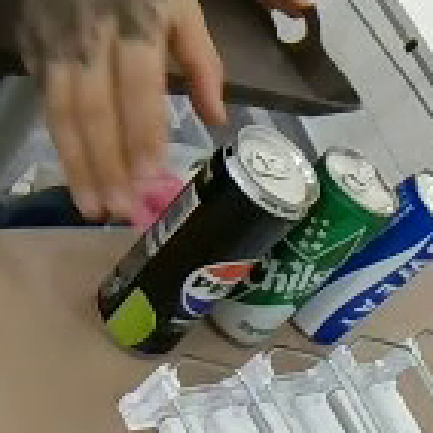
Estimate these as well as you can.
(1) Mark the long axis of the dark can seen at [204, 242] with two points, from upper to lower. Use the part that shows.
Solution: [298, 149] and [113, 338]
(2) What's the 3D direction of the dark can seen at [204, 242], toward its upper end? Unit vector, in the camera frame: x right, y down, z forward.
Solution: [0.61, -0.63, -0.48]
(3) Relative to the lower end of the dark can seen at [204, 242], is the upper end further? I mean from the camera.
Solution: nope
